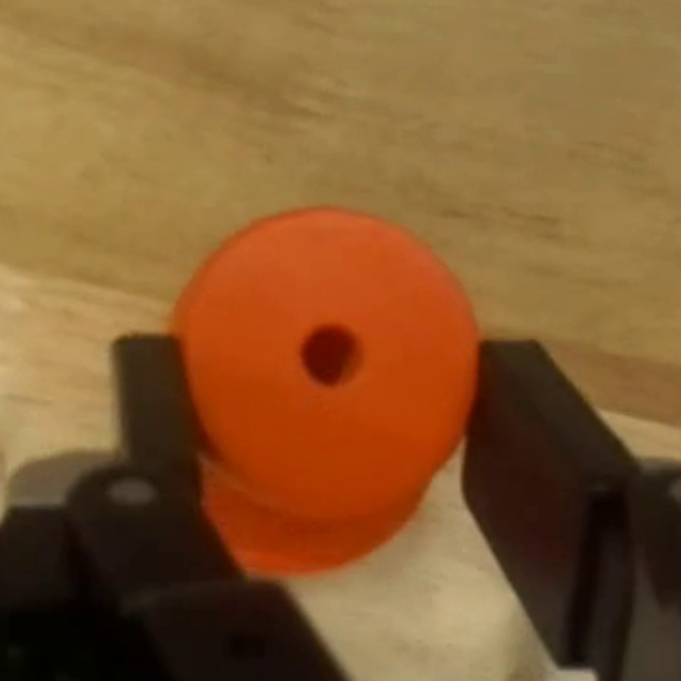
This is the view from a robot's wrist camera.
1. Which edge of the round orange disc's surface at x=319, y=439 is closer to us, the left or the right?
left
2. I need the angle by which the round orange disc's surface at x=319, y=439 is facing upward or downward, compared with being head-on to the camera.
2° up
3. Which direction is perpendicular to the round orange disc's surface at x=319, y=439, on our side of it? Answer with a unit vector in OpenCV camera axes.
x=0.16, y=-0.11, z=-0.98
